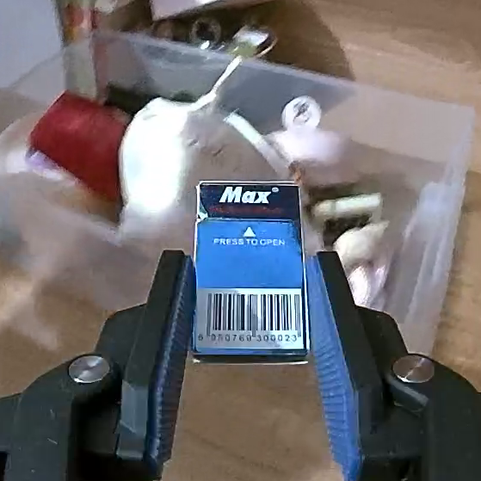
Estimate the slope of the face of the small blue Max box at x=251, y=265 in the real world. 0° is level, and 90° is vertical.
12°
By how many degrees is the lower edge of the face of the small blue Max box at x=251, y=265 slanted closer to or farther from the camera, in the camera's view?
Closer by 29°
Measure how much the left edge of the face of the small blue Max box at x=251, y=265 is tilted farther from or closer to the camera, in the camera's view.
Closer by 1°
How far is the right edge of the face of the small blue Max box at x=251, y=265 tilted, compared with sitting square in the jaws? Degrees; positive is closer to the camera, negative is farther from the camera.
0
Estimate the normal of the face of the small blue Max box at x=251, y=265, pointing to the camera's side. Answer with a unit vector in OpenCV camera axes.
x=0.00, y=-0.52, z=-0.85
